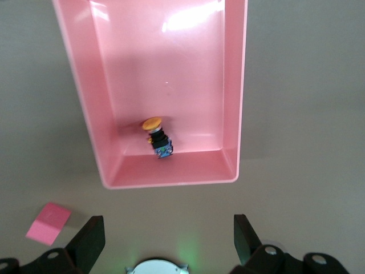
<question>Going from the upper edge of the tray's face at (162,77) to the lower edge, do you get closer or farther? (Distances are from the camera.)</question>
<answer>Farther</answer>
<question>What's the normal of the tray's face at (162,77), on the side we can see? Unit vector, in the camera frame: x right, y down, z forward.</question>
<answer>[-0.01, 0.44, -0.90]</answer>
